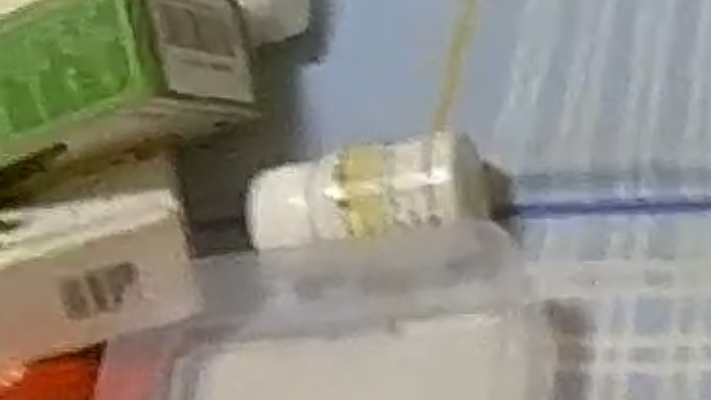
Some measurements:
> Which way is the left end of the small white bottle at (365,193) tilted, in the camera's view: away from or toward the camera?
away
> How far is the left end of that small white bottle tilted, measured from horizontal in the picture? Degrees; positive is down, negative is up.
10
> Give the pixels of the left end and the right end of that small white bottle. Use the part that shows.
(243,216) and (487,171)
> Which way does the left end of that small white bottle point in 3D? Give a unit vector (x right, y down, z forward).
x=-0.93, y=0.17, z=0.33
